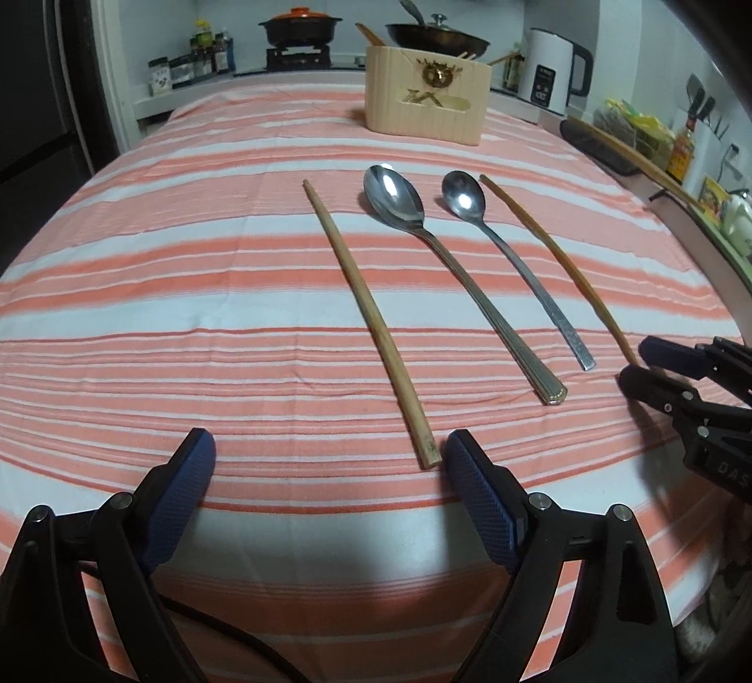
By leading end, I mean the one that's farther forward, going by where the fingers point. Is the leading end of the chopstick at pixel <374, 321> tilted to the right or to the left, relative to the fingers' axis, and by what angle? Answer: left by 17°
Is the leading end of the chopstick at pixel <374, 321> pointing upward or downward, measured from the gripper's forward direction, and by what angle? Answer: up by 37°
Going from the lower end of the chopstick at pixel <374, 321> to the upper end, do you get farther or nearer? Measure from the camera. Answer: farther
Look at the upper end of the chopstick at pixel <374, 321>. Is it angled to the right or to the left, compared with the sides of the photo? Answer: left
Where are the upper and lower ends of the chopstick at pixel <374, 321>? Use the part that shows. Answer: <305, 179> and <436, 466>
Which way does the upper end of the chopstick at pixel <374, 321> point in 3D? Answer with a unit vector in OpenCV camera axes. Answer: x=-0.33, y=-0.76, z=0.57
